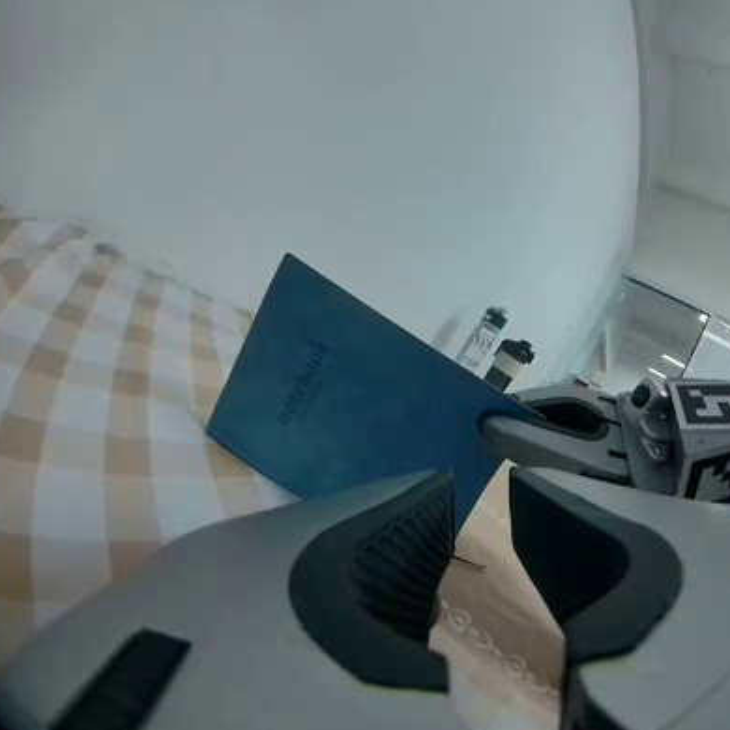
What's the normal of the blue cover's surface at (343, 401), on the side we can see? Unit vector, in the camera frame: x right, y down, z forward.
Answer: [-0.23, 0.27, -0.94]
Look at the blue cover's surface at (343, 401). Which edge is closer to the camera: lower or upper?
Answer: The upper edge
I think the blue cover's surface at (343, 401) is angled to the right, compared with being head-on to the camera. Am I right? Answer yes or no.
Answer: No
